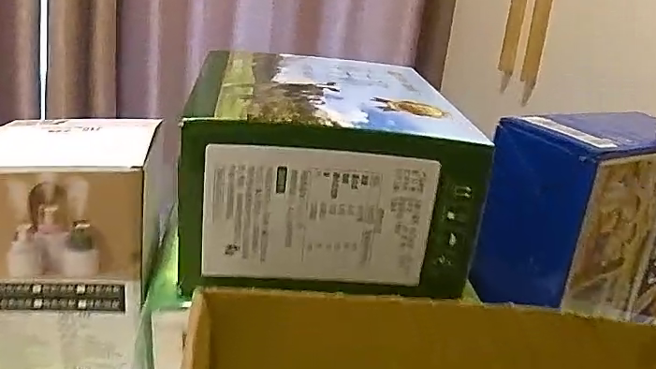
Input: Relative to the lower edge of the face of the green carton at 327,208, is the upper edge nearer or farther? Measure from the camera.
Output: nearer
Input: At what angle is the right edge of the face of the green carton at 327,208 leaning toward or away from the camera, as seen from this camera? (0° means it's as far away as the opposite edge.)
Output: away by 6°
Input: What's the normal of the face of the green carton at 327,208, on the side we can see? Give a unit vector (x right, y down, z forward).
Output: [0.09, 0.32, -0.94]
